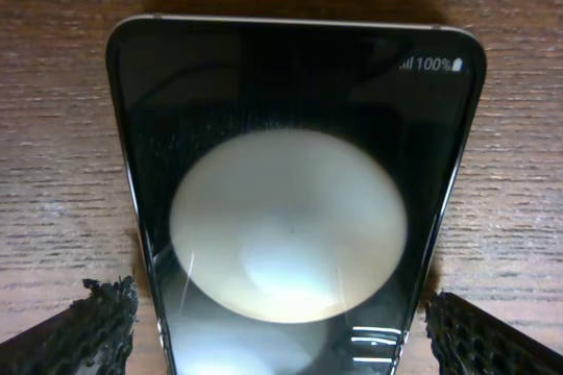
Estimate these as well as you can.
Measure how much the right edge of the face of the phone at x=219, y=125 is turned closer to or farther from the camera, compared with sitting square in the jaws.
closer to the camera by 1 deg
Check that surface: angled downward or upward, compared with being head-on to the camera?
downward
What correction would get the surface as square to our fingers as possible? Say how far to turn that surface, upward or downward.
turn it upward by 1 deg
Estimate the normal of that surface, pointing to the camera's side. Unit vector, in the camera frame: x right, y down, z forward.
x=-0.03, y=0.45, z=-0.89
